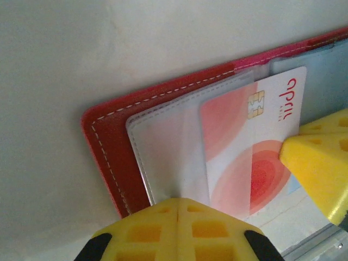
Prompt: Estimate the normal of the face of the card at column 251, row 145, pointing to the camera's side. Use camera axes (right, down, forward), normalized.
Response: x=0.44, y=0.40, z=-0.80

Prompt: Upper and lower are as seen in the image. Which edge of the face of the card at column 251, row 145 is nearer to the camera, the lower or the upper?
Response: Upper

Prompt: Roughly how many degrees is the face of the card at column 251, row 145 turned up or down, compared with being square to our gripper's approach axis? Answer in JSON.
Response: {"direction": "down", "degrees": 2}

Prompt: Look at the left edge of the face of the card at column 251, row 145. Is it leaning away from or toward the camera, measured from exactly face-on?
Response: Toward

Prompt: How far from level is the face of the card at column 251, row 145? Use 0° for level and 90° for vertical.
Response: 2 degrees

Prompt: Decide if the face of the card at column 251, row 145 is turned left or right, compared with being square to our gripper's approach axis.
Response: Right

